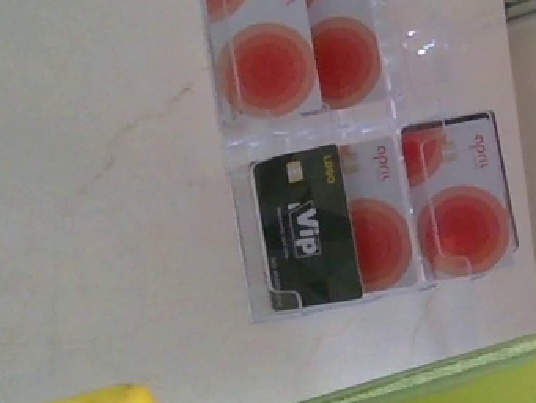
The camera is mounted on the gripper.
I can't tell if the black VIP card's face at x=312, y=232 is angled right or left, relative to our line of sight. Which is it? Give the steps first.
Normal (right, down, forward): [-0.38, -0.04, -0.93]
Result: left
